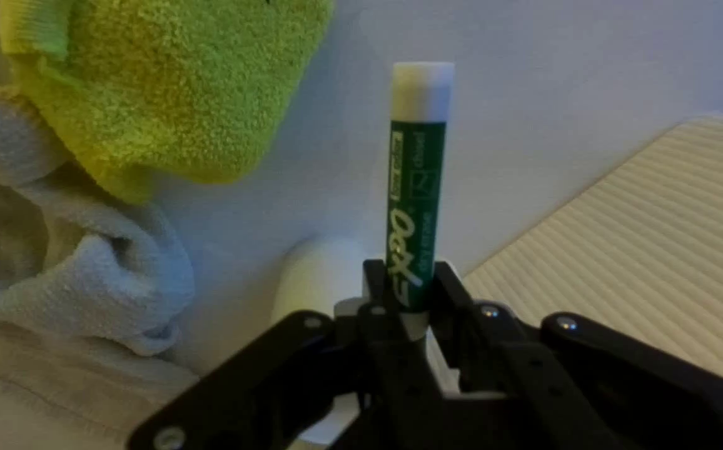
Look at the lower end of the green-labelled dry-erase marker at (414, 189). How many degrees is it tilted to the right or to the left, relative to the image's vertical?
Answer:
to the left by 4°
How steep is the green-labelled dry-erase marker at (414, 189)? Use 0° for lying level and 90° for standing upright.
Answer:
0°
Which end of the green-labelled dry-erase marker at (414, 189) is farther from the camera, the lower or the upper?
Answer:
the lower end
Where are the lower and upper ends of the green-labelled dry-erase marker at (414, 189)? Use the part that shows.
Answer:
(406, 311) and (423, 61)
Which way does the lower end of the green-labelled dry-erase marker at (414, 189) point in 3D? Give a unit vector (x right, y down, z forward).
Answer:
x=-0.01, y=0.89, z=0.46
